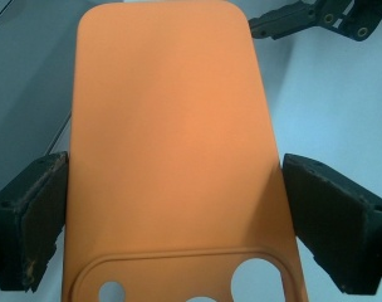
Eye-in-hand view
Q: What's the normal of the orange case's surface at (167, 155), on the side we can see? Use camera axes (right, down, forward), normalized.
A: (0.16, -0.27, -0.95)
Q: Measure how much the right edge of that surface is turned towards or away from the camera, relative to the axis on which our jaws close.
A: 1 deg away from the camera
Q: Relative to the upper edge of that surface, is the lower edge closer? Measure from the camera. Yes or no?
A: Yes
